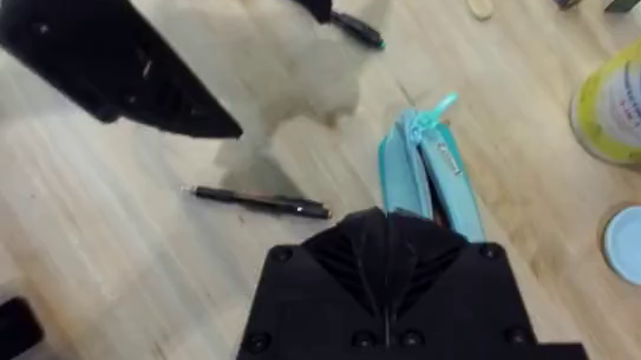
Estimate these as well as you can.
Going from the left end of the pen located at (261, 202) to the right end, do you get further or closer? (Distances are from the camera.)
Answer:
closer
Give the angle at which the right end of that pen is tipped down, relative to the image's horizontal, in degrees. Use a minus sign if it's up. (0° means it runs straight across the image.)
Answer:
8
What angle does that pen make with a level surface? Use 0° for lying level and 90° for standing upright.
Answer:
0°
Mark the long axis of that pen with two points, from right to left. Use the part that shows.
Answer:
(331, 212) and (184, 190)
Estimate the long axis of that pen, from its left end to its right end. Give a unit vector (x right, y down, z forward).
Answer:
[0.99, 0.15, -0.08]
